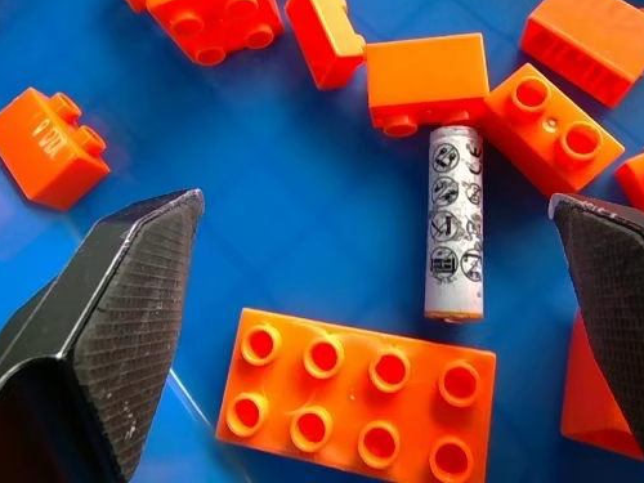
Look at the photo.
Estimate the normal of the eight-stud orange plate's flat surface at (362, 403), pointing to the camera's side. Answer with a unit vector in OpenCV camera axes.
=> x=-0.21, y=-0.17, z=-0.96
